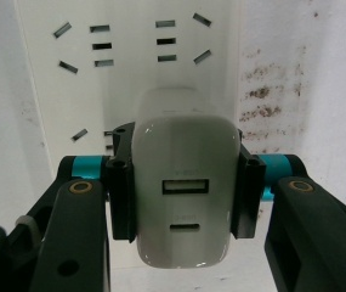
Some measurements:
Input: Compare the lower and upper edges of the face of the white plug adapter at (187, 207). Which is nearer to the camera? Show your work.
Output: Normal (right, down, forward): (0.10, 0.32, -0.94)
Result: upper
